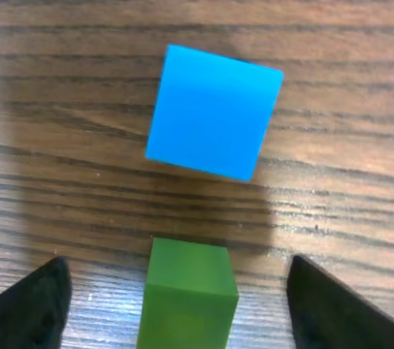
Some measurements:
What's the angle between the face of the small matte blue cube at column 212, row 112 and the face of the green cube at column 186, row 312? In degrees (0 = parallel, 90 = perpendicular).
0°

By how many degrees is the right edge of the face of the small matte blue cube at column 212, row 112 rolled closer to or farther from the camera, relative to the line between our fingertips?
1° closer

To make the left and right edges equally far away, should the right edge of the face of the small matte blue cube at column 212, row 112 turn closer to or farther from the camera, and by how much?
turn it 5° closer to the camera

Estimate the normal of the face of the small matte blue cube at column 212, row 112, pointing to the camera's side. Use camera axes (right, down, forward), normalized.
[0.05, 0.27, -0.96]

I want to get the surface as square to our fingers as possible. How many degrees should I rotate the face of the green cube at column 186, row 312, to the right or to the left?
turn it 1° right

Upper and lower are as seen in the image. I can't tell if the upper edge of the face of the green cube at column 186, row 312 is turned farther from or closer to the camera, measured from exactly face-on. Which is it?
closer

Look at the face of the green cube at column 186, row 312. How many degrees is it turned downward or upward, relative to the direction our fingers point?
12° up

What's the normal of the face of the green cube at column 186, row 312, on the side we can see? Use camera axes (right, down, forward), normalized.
[0.05, 0.28, -0.96]

